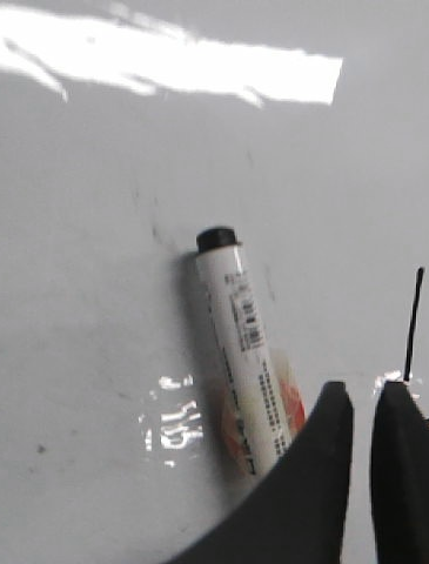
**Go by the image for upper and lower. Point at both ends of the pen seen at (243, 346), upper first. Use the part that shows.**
(211, 228) and (276, 470)

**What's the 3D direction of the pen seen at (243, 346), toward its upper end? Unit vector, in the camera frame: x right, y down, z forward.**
[-0.26, -0.96, -0.07]

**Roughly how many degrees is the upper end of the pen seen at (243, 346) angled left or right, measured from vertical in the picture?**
15 degrees left

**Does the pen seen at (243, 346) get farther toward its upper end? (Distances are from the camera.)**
No

